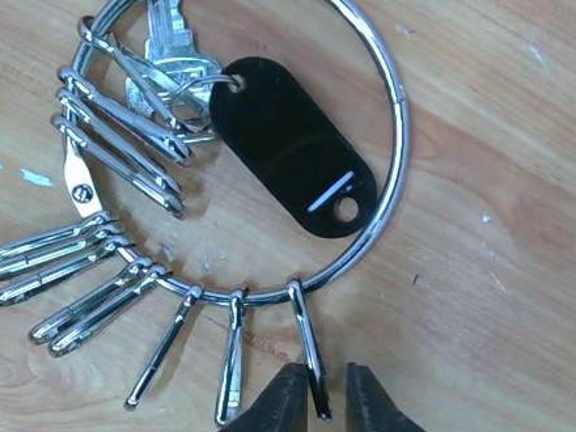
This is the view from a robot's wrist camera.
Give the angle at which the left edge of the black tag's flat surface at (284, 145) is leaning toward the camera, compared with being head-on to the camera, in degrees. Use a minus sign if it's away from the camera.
-1
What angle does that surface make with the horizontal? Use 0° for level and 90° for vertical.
7°
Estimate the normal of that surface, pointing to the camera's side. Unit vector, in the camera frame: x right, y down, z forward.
x=-0.01, y=0.14, z=-0.99
